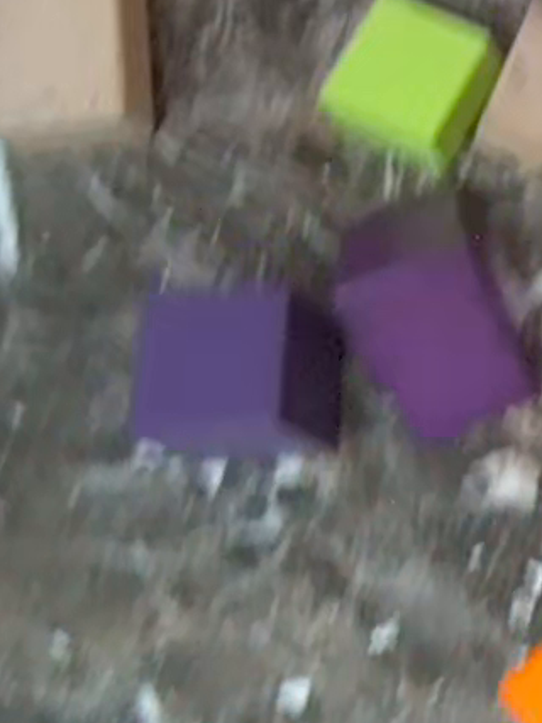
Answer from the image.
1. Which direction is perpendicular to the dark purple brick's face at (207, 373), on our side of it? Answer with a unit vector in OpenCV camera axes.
[-0.40, -0.27, -0.88]
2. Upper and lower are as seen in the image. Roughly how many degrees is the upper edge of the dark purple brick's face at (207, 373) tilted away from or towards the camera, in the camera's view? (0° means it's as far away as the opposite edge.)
away by 17°
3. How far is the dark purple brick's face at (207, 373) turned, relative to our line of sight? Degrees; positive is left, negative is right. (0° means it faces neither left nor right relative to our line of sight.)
27
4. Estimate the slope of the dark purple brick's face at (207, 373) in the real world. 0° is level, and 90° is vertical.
1°
